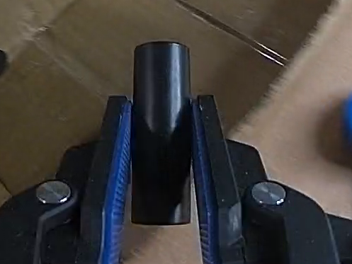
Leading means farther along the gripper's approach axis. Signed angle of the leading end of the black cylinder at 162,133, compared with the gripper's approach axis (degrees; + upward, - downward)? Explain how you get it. Ends: upper 162,41; lower 163,225
Axis, lower to upper (right, down, forward): (-0.01, -1.00, 0.05)
Fingers: (-0.03, -0.54, 0.84)
Result: 54
